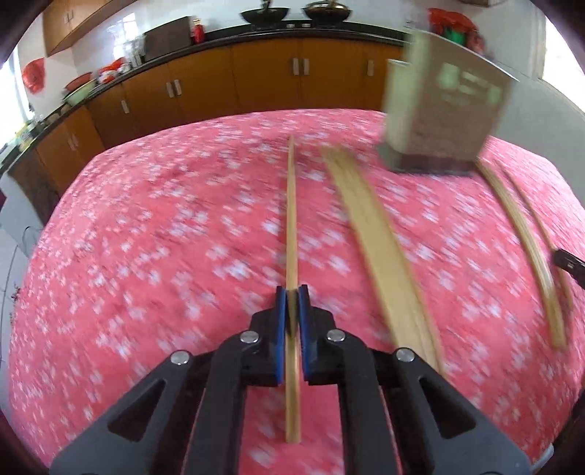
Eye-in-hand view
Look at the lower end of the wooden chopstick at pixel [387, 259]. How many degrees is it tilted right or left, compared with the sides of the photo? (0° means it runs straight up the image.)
Right by 23°.

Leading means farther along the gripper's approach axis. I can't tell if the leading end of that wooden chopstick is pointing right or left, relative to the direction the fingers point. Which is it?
Left.

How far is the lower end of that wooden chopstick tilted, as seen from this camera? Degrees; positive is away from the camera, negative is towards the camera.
-34

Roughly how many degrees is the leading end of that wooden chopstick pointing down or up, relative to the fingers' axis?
Up by 37°.

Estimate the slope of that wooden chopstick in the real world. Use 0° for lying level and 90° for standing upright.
0°.

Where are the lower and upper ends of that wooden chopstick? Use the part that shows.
[428, 380] and [328, 144]

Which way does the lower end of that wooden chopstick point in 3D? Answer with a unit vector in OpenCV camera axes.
x=0.16, y=0.78, z=-0.60

